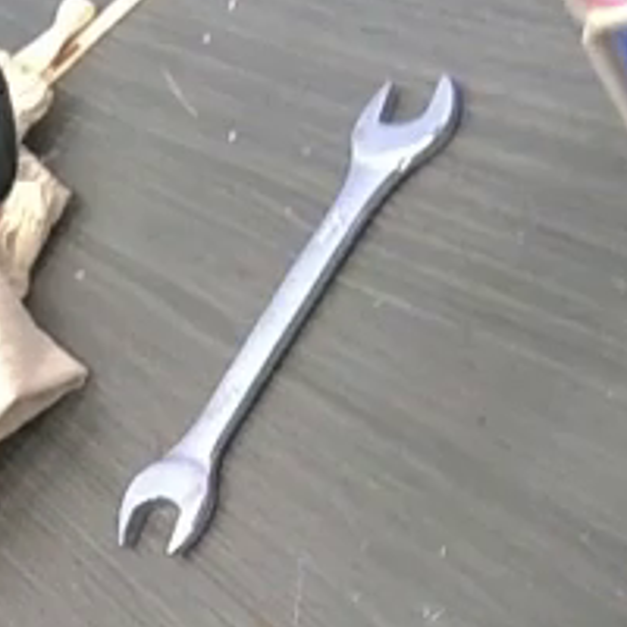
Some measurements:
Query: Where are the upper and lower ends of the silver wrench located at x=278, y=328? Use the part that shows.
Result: x=438, y=72 and x=137, y=552
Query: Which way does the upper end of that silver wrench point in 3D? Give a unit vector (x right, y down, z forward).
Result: [0.50, -0.83, 0.24]
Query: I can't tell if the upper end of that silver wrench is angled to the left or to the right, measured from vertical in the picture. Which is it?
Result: right
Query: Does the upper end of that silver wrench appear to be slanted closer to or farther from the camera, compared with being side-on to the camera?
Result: farther
